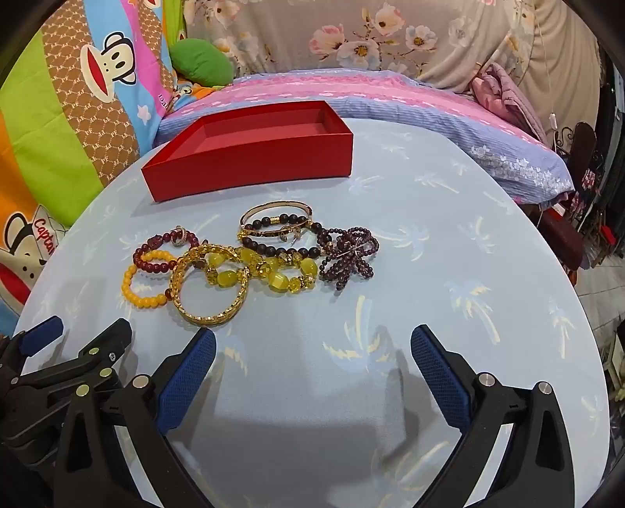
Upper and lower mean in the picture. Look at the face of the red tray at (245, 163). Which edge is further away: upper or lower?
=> Lower.
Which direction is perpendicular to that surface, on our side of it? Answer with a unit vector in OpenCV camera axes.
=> x=0.08, y=0.73, z=-0.67
